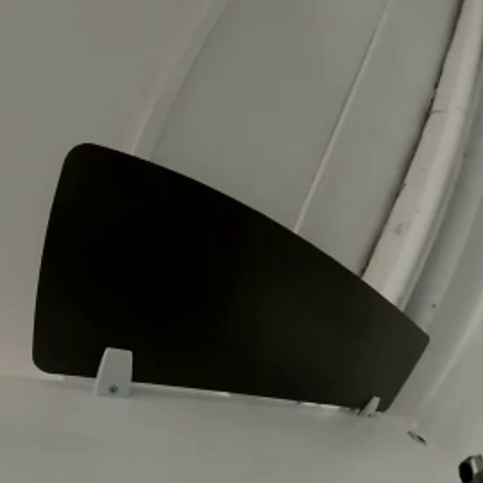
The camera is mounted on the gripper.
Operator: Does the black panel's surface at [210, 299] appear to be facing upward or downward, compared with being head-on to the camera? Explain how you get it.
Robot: Normal (right, down, forward): (0.47, 0.08, -0.88)
Result: Downward.
